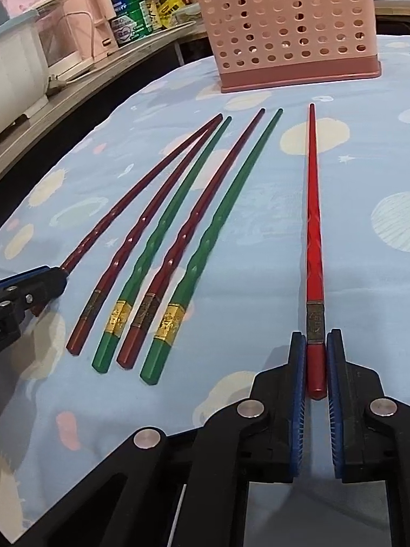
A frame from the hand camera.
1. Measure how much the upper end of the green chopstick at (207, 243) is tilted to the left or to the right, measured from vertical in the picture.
26 deg right
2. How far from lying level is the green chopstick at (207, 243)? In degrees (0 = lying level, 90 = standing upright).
0 deg
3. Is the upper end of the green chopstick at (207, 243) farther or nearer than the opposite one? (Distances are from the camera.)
Farther
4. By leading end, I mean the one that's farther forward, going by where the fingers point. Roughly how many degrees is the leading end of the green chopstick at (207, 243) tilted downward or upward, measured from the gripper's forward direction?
36 deg up
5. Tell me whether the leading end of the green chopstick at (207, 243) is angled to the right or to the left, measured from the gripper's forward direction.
Right
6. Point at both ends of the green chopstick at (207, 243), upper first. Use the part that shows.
(282, 109) and (146, 383)
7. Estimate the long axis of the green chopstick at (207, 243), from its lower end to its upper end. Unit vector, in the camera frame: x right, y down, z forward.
(0.36, -0.79, 0.50)
